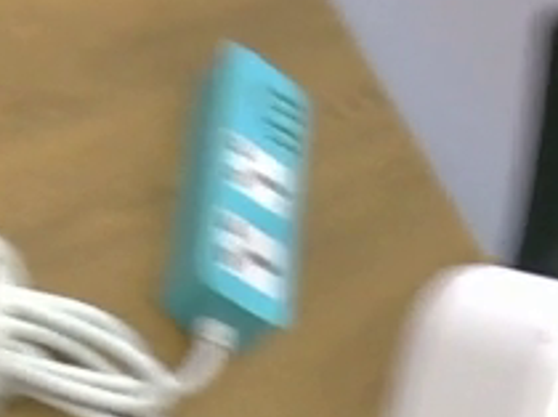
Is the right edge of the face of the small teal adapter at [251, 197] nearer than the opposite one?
No.
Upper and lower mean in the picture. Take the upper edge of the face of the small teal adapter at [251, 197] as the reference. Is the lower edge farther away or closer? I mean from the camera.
Closer.
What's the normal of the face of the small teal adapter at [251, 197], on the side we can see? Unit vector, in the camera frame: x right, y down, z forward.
[0.65, -0.51, -0.56]
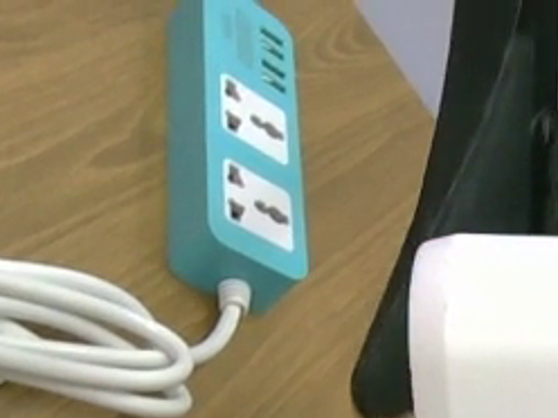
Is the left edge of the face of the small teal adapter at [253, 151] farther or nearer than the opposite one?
Nearer.
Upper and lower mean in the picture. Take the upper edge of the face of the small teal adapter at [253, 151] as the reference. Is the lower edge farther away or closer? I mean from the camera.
Closer.
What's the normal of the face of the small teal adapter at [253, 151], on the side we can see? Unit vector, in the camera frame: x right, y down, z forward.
[0.59, -0.54, -0.60]
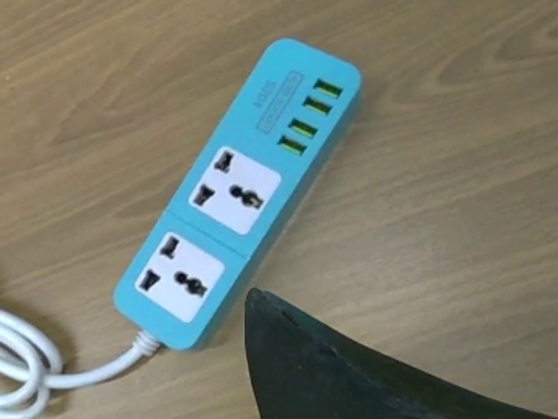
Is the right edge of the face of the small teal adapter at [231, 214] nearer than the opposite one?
Yes.
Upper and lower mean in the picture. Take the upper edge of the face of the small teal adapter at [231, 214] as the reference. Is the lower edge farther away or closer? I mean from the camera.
Closer.
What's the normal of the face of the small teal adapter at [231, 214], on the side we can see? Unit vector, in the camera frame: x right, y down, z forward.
[-0.09, -0.22, -0.97]
